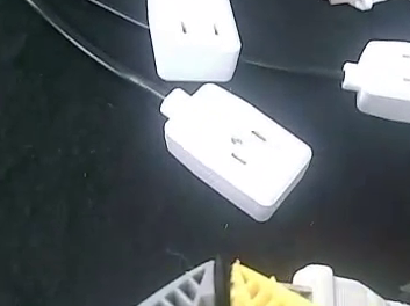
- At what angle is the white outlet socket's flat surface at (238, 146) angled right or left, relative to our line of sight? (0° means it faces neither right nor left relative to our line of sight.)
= 3° right
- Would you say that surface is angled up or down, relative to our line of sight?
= Up
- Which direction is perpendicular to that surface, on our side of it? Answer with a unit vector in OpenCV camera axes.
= x=-0.01, y=-0.46, z=-0.89
